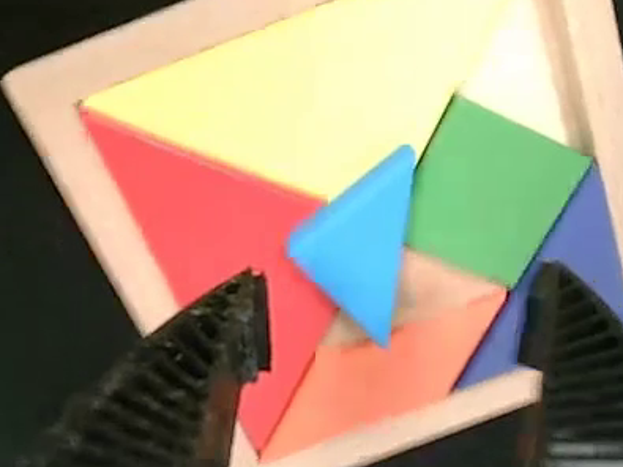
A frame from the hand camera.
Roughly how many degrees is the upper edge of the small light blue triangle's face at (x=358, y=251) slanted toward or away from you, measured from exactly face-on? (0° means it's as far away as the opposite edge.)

23 degrees toward

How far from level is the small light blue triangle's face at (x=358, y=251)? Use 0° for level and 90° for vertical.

2 degrees

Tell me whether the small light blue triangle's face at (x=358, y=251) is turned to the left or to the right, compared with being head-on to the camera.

right

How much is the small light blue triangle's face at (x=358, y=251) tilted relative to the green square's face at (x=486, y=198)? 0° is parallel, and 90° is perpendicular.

1 degree

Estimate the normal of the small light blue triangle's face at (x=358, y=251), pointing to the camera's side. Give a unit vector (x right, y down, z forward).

(0.11, 0.37, -0.92)

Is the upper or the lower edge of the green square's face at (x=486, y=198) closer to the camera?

upper

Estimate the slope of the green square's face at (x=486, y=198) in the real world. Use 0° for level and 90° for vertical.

3 degrees

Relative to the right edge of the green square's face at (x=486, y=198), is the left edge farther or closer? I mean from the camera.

closer

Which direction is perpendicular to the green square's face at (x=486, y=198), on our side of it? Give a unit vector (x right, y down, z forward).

(0.12, 0.36, -0.93)

